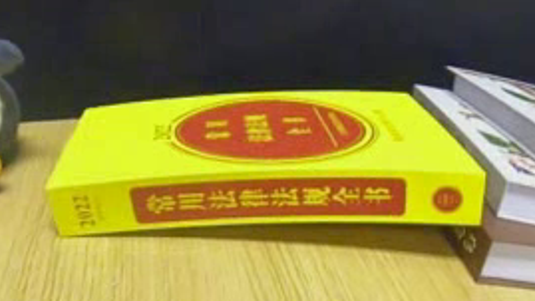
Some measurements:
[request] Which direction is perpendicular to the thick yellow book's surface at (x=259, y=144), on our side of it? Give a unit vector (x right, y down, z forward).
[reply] x=-0.06, y=-0.92, z=-0.39
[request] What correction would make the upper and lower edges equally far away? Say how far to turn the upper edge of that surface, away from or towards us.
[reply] Turn it 68° towards us.
